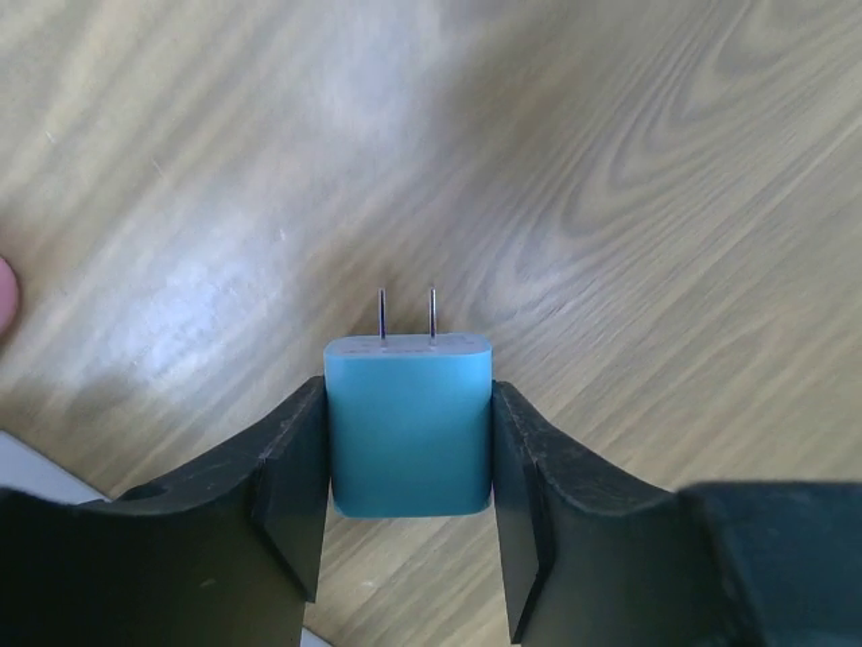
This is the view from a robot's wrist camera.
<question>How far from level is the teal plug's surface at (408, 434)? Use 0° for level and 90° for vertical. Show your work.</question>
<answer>Normal (right, down, forward): (0.03, 0.12, -0.99)
Up: (0.12, 0.20, -0.97)
Result: 7°</answer>
